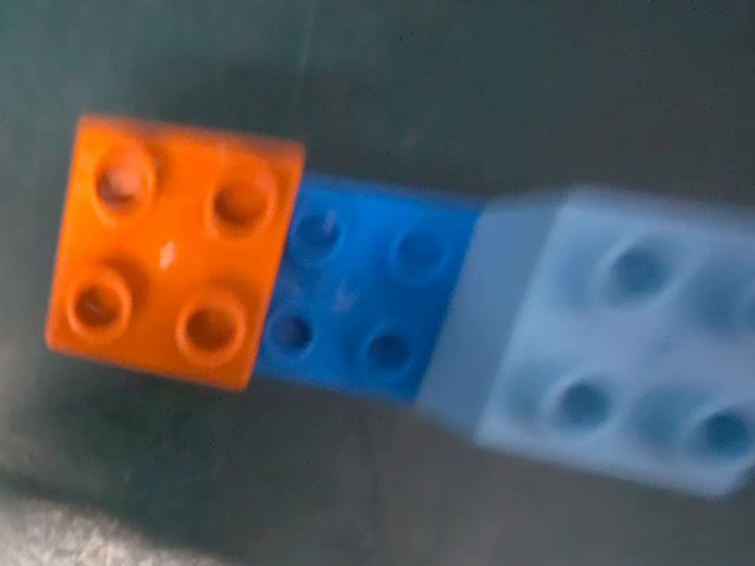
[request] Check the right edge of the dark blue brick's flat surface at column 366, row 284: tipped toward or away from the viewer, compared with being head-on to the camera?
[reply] Away from the viewer.
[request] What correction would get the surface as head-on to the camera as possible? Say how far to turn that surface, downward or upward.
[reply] Turn it upward by 3°.
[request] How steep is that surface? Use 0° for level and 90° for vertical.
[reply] 1°.
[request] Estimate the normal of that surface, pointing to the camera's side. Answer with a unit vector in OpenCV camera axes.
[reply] [0.39, 0.04, -0.92]
